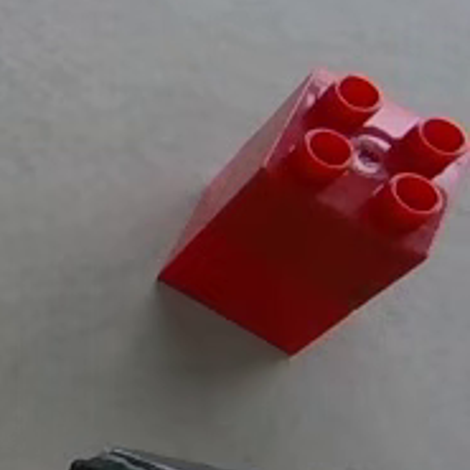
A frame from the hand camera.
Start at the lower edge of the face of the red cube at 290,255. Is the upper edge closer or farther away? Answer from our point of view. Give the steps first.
Normal (right, down, forward): [-0.28, 0.58, -0.76]
Result: closer

